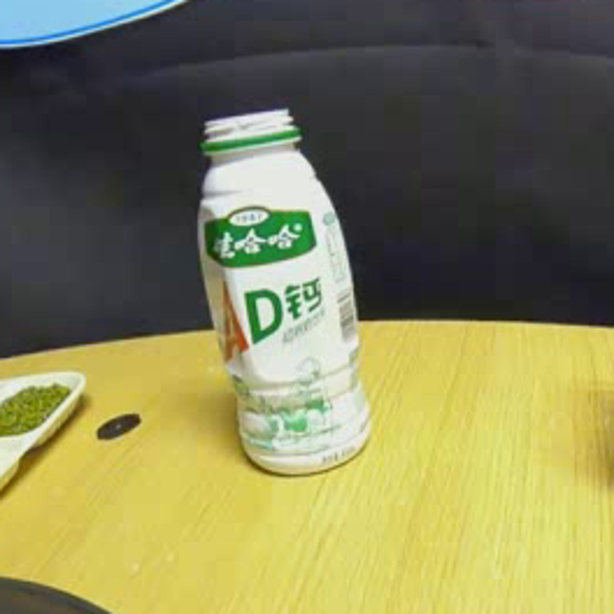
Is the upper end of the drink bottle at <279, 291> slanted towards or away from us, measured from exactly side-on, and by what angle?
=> 12° towards
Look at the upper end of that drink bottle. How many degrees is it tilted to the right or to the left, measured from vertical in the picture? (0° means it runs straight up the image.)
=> 11° left
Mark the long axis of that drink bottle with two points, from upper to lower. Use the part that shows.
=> <247, 113> and <314, 473>
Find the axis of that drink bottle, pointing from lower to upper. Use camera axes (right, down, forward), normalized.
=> (-0.15, -0.96, -0.23)
